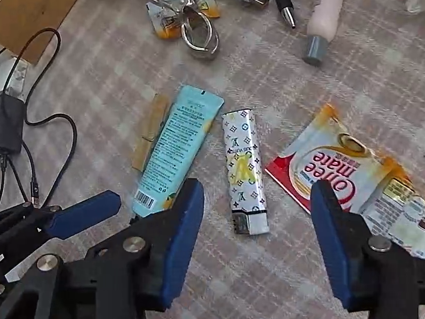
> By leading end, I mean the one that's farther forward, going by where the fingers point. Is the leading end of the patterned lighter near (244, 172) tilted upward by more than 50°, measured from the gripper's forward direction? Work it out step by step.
Ends: upper (237, 109); lower (252, 235)
Axis, lower to upper (right, down, forward): (-0.09, -0.99, 0.14)
Fingers: (0.13, -0.42, 0.90)
Result: Yes.
